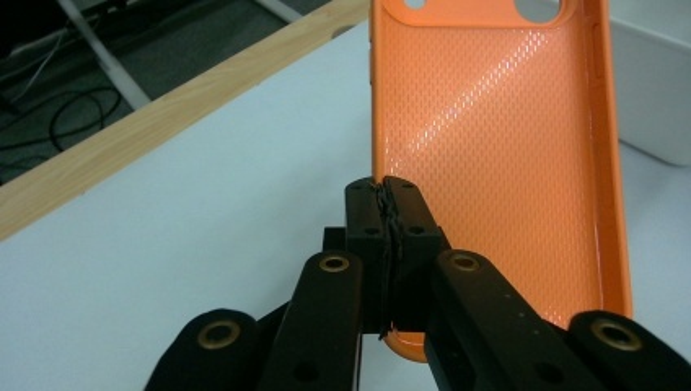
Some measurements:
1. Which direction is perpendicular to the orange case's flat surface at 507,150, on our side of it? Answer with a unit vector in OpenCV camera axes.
(0.05, -0.13, -0.99)
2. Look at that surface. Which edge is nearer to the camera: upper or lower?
the lower edge
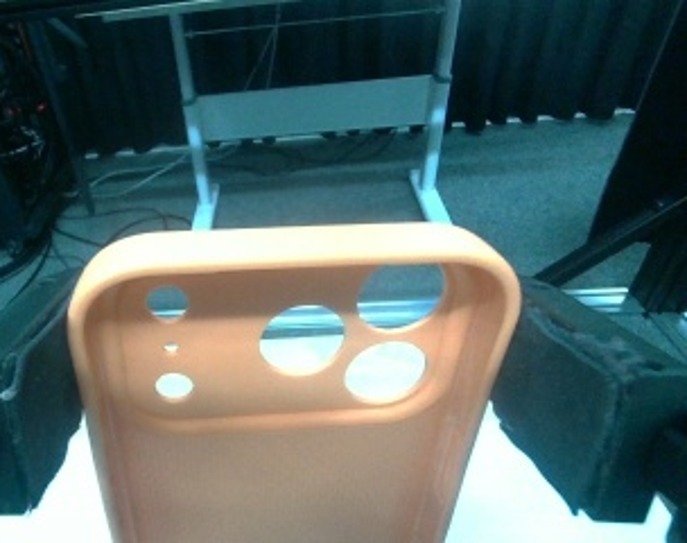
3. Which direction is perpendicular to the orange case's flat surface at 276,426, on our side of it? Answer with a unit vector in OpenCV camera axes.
(0.23, 0.38, -0.90)
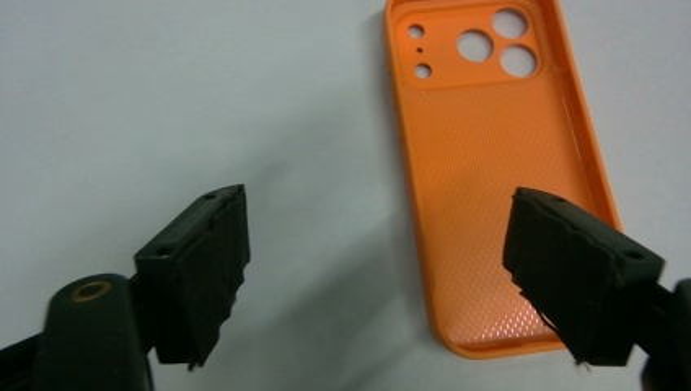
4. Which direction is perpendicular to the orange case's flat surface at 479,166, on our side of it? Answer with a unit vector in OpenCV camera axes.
(0.01, -0.24, -0.97)
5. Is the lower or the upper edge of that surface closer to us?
the lower edge
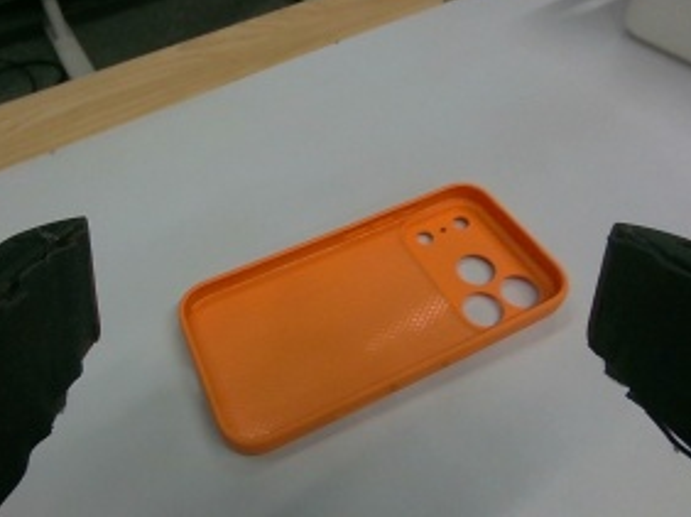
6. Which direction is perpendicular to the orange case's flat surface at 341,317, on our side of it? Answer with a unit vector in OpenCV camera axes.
(0.05, -0.59, -0.81)
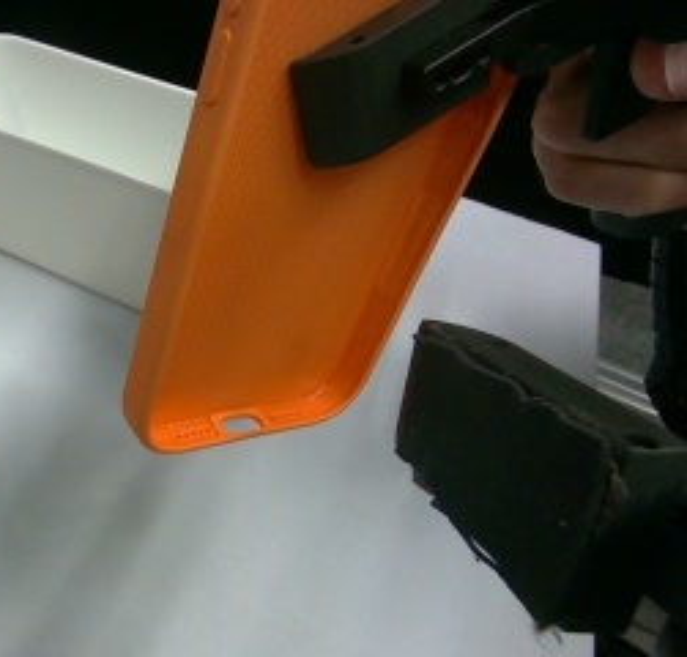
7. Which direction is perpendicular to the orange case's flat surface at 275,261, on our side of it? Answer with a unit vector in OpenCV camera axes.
(0.67, 0.53, -0.51)
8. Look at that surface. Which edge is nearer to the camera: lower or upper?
the upper edge
